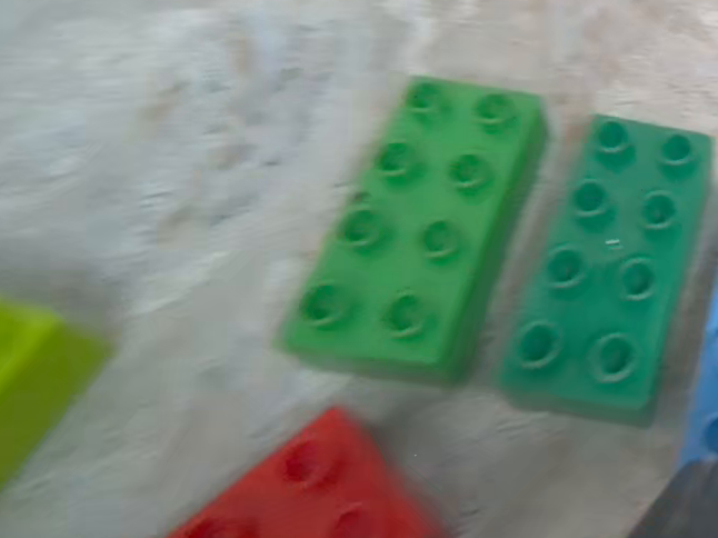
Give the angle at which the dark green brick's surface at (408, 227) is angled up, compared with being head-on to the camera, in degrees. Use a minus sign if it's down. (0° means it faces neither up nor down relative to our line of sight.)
26
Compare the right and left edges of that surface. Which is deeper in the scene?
left
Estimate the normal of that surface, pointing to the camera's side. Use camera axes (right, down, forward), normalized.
x=-0.35, y=-0.39, z=-0.85
